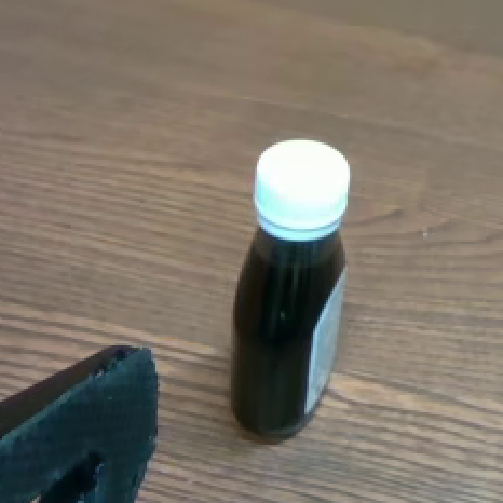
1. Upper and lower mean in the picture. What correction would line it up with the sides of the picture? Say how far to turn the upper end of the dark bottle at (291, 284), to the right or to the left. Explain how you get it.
Ends: upper (309, 141); lower (272, 439)
Result: turn it 7 degrees to the left
